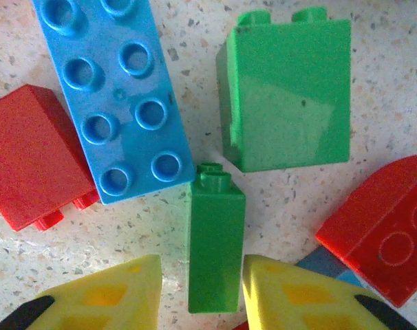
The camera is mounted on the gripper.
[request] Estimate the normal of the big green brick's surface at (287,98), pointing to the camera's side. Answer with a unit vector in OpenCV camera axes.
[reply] [0.13, 0.15, -0.98]
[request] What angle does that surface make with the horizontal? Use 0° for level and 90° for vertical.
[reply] 2 degrees
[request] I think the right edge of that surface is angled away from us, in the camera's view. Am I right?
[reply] yes
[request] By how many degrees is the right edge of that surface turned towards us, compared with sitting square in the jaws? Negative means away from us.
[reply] -6
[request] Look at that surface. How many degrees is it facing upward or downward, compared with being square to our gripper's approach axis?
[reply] upward by 17 degrees
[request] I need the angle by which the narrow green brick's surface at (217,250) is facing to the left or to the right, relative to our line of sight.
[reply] to the right by 11 degrees
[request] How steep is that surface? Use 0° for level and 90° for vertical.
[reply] 2 degrees
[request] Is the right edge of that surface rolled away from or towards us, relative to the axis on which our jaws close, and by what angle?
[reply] away from us by 7 degrees
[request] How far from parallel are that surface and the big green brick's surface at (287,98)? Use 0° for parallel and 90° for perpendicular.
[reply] 3 degrees
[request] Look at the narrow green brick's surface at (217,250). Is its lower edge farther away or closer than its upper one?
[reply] farther away
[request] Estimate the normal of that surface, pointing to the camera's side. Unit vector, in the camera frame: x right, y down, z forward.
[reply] [0.15, 0.19, -0.97]
